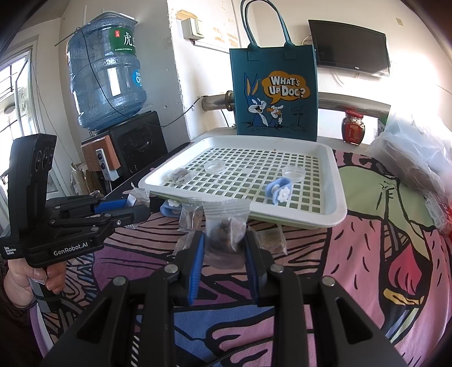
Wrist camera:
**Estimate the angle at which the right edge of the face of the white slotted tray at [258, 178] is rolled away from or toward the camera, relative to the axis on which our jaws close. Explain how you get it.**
Normal (right, down, forward): x=-0.12, y=-0.84, z=-0.52
Line between the fingertips: x=1.00, y=0.00, z=0.01
Result: Toward the camera by 8°

